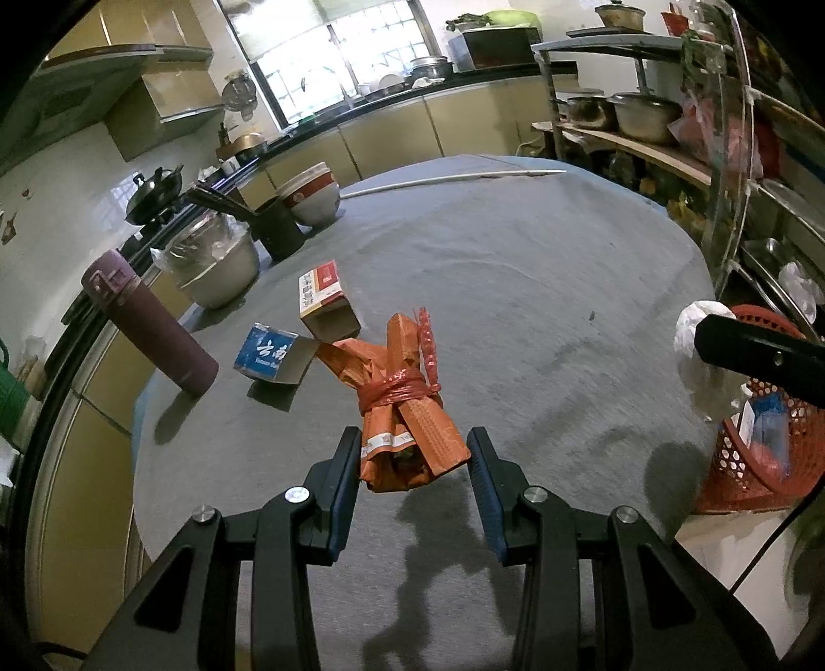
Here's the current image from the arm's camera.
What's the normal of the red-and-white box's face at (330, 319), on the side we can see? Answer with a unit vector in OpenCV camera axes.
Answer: (0.32, 0.56, -0.77)
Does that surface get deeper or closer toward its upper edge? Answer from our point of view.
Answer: closer
